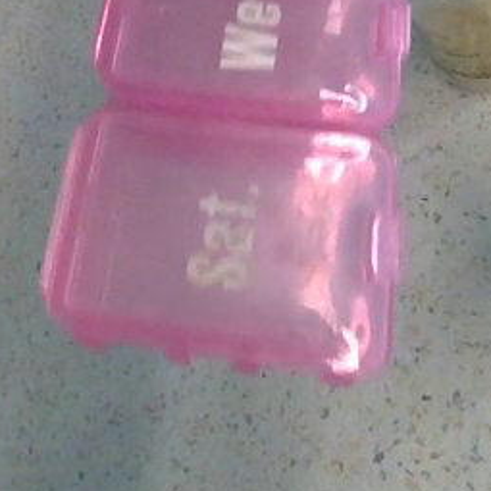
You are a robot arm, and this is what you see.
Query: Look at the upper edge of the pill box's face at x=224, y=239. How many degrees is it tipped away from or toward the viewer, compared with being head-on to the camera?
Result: 13 degrees away
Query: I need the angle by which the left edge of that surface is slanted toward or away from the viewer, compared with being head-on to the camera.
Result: 1 degree toward
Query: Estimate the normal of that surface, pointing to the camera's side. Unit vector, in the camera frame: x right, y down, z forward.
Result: (0.05, -0.23, -0.97)
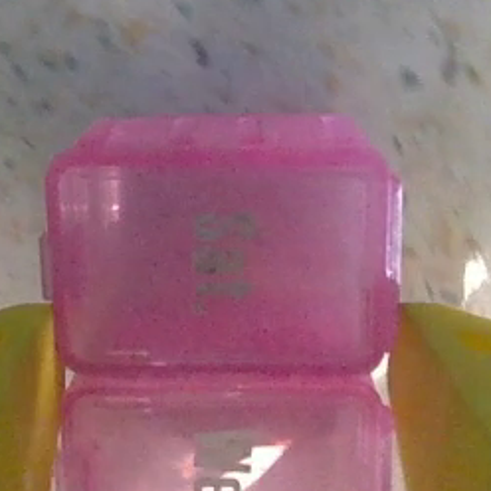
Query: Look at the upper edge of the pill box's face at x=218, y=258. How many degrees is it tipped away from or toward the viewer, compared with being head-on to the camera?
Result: 15 degrees toward
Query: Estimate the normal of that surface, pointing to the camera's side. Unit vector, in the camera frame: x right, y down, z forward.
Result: (0.05, 0.24, -0.97)
